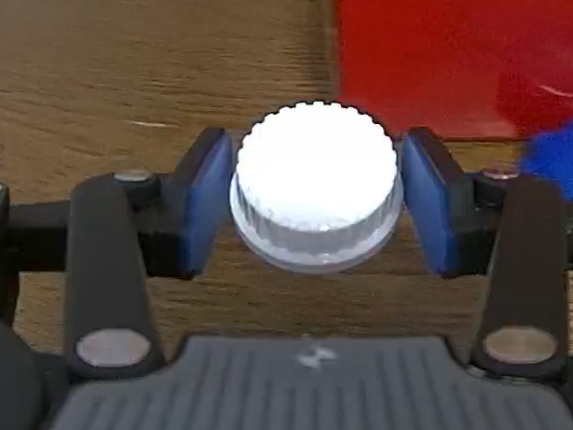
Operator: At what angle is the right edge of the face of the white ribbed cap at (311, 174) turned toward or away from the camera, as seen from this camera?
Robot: 7° toward
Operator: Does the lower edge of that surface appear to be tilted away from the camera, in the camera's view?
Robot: no
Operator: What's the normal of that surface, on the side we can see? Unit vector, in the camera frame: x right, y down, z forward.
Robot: (-0.13, -0.53, -0.84)
